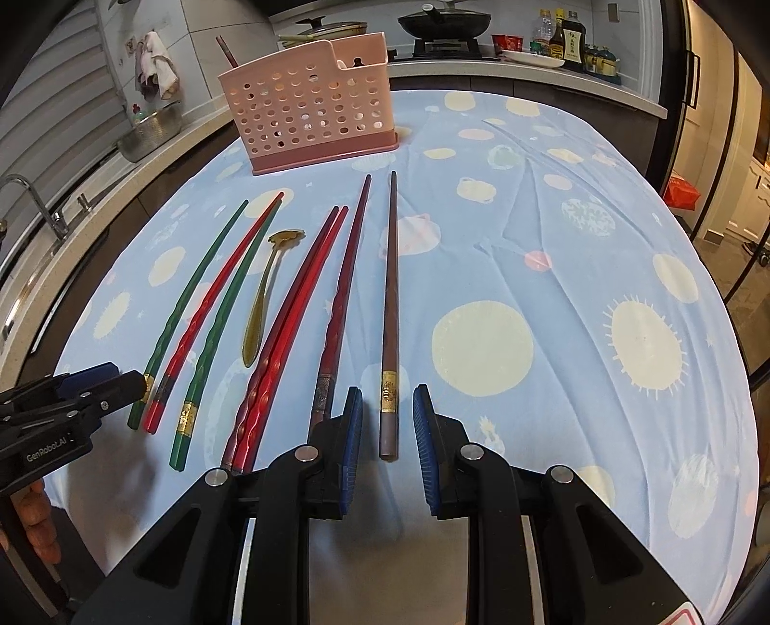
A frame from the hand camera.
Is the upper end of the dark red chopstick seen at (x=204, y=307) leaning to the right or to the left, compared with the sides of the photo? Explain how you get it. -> Ends: upper (x=283, y=192); lower (x=148, y=432)
Result: Right
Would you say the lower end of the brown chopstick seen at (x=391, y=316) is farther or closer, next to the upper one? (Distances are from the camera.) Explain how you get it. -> Ends: lower (x=388, y=460); upper (x=393, y=171)
Axis, upper to lower (right, down, forward): [-0.03, 0.80, -0.61]
Result: Closer
